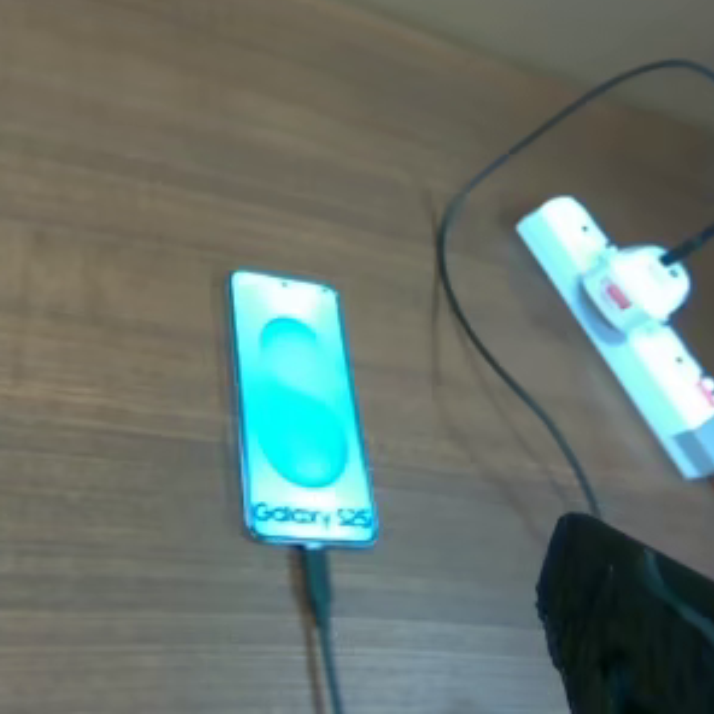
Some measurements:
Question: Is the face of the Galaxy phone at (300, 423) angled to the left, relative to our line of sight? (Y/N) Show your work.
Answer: Normal (right, down, forward): (0.53, -0.42, -0.74)
Result: N

